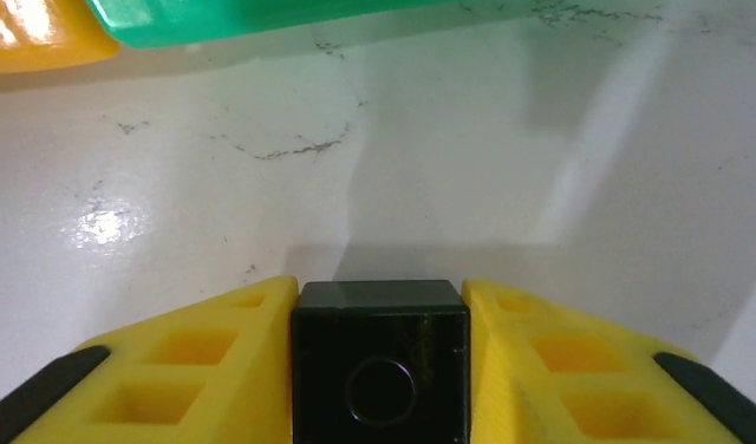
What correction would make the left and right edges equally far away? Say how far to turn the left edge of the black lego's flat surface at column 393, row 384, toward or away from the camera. Turn it 4° away from the camera.
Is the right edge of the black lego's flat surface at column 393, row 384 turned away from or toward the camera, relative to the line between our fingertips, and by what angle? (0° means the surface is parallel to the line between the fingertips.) 3° away.
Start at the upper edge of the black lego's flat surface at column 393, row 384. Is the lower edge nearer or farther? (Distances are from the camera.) Farther.
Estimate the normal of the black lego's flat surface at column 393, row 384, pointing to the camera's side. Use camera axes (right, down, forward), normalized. [0.04, 0.15, -0.99]
